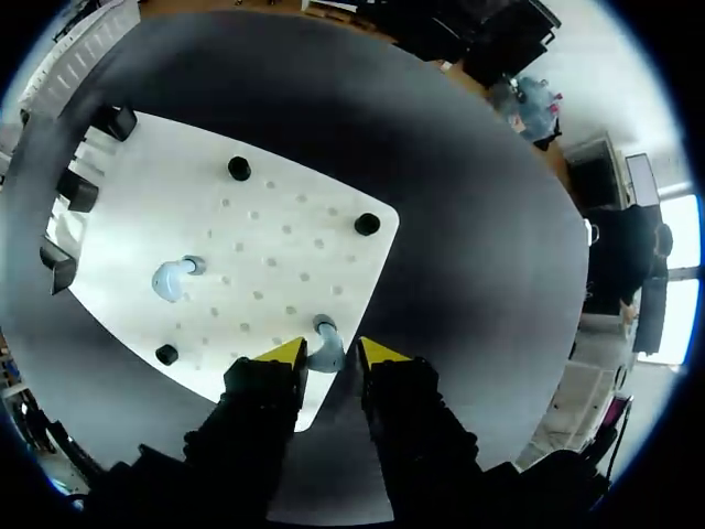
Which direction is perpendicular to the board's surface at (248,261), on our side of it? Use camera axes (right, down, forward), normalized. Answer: [0.24, -0.03, -0.97]
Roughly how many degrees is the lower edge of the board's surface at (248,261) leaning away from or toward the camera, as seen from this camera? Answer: Toward the camera by 2 deg
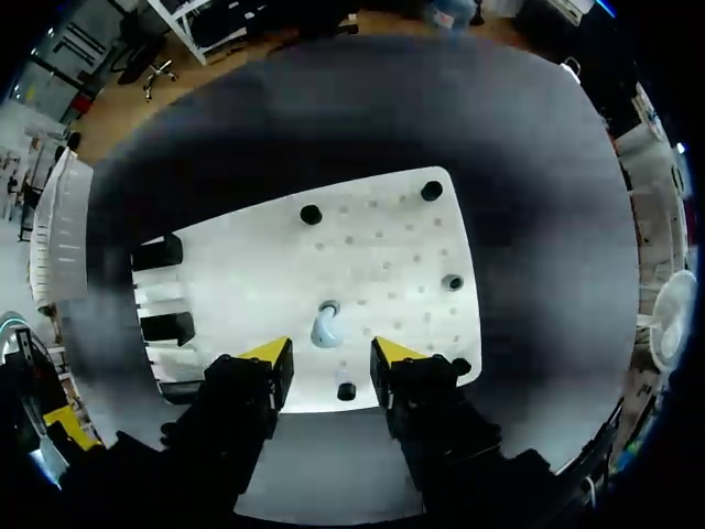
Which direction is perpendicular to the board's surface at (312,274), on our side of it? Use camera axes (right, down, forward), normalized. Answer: [-0.04, -0.02, -1.00]
